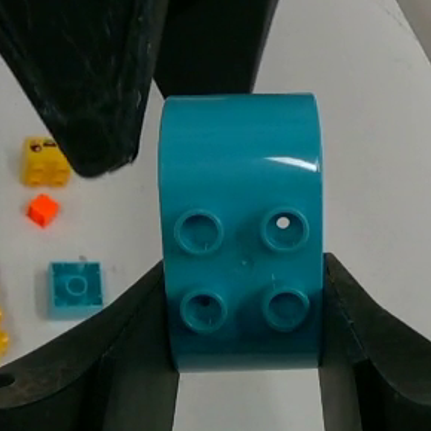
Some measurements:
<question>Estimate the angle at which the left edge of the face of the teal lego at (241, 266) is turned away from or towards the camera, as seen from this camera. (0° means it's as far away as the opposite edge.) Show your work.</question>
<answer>Normal (right, down, forward): (-0.09, 0.25, -0.96)
Result: away by 3°</answer>
